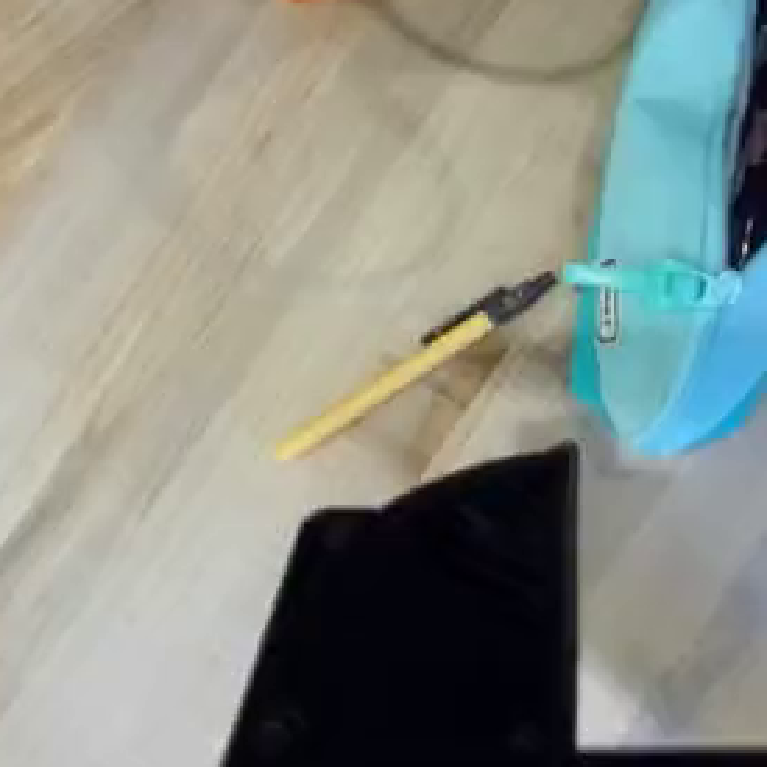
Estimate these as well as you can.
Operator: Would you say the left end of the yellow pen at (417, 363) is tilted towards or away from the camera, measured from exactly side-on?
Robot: Away
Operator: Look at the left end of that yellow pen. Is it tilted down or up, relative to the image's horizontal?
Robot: Down
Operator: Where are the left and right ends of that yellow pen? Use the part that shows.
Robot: (278, 460) and (551, 270)
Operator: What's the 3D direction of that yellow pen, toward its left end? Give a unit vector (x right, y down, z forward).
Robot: (-0.80, 0.57, 0.19)
